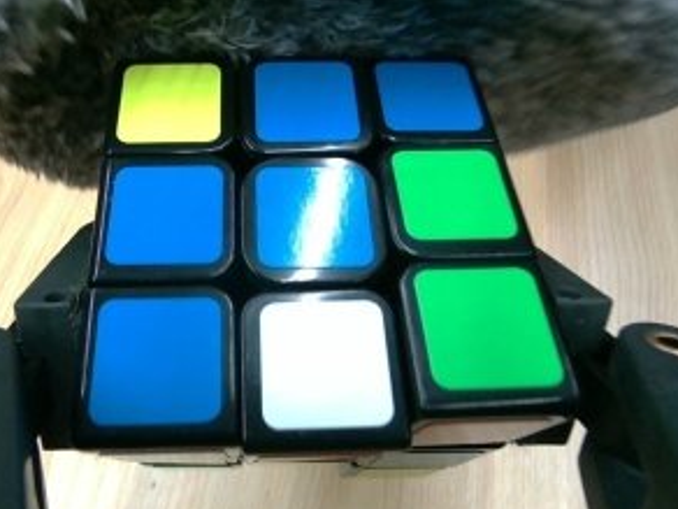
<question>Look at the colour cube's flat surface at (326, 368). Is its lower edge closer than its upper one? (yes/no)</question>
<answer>Yes</answer>
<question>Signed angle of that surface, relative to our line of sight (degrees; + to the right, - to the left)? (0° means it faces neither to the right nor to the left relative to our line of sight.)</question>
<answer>7</answer>
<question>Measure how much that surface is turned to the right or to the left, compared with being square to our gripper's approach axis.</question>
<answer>Left by 1°</answer>
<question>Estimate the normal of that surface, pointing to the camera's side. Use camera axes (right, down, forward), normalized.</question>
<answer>x=0.13, y=-0.41, z=-0.90</answer>
